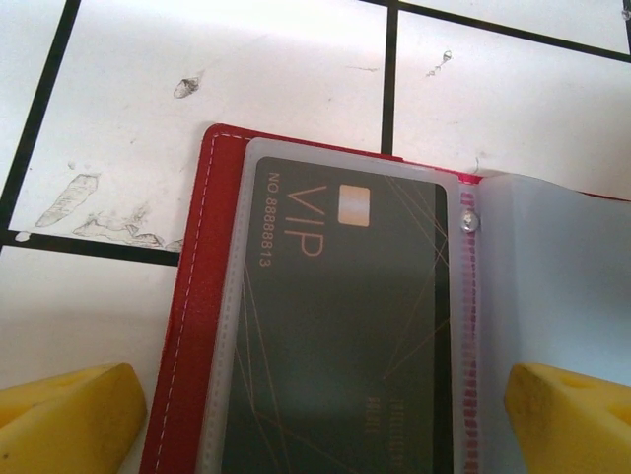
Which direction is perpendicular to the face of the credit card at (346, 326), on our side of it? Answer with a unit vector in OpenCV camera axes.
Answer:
[0.19, -0.26, -0.95]
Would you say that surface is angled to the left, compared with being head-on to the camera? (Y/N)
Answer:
N
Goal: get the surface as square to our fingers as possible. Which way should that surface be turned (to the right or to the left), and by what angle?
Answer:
Turn it 15° left
